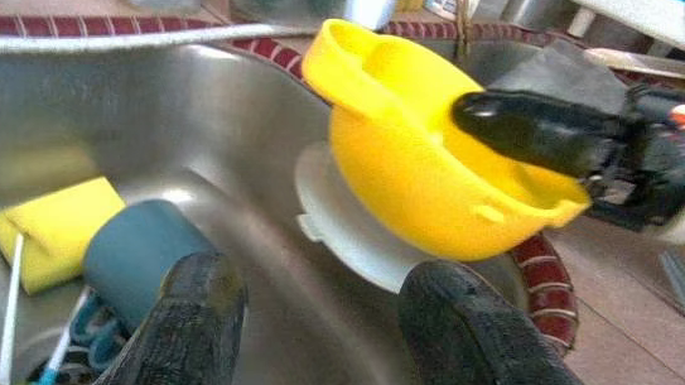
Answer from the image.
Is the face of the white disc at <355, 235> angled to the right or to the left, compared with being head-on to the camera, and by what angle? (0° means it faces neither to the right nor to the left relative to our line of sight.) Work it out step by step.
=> Normal (right, down, forward): [0.20, -0.22, -0.96]
Result: to the right by 13 deg
